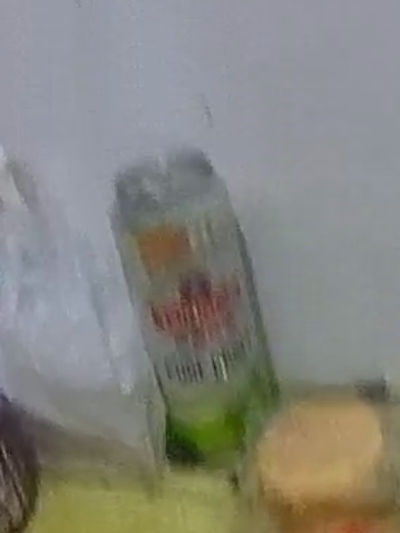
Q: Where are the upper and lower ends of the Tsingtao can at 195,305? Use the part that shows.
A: 166,153 and 231,456
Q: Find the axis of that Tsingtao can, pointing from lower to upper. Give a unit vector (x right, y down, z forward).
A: x=-0.19, y=-0.88, z=-0.43
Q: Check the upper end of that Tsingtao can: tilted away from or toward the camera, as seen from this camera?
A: toward
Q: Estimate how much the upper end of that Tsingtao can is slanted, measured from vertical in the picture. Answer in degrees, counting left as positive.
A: 12
